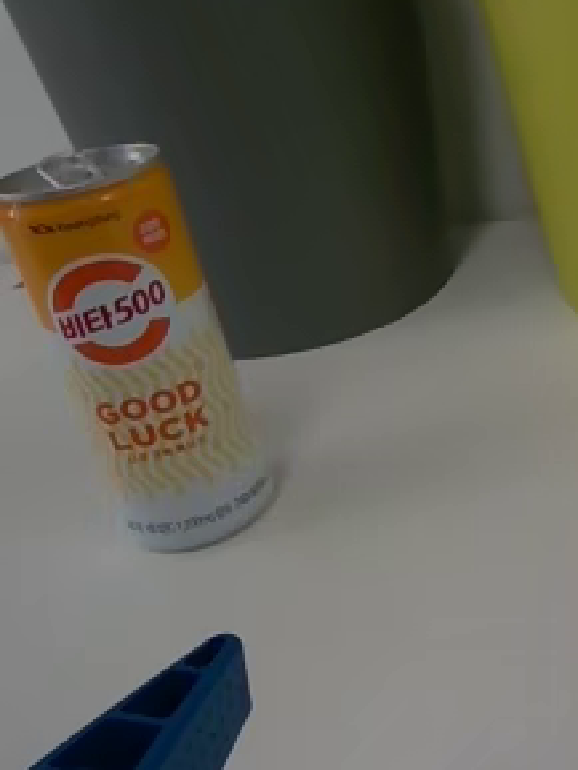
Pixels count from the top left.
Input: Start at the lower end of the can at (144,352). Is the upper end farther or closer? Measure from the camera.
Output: closer
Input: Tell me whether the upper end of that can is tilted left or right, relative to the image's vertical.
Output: left
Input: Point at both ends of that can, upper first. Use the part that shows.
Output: (75,152) and (210,543)
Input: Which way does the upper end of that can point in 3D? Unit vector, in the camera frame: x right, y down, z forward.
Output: (-0.24, -0.88, -0.41)
